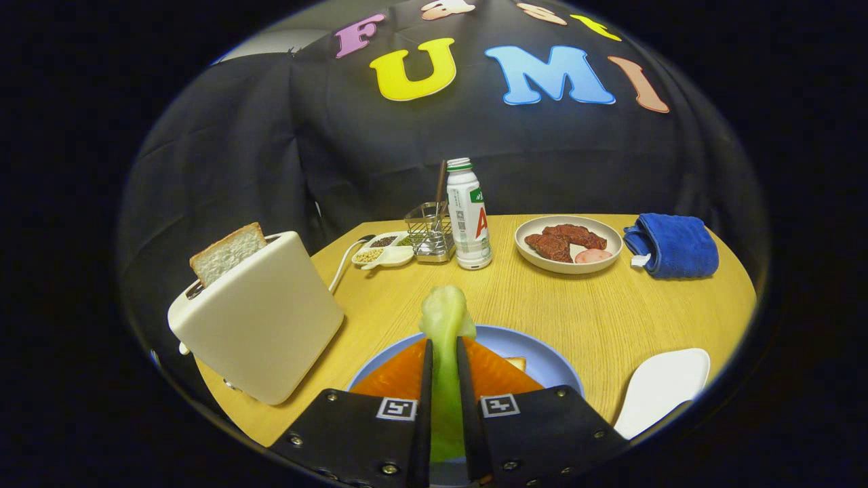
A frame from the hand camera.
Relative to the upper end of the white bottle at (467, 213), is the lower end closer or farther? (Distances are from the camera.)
Farther.
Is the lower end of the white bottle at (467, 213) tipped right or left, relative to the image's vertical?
Right.
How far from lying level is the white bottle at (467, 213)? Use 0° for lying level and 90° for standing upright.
82 degrees.
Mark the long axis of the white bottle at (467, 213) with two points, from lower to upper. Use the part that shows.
(477, 269) and (455, 158)
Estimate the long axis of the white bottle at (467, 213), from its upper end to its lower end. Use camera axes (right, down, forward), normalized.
x=0.20, y=0.93, z=0.32
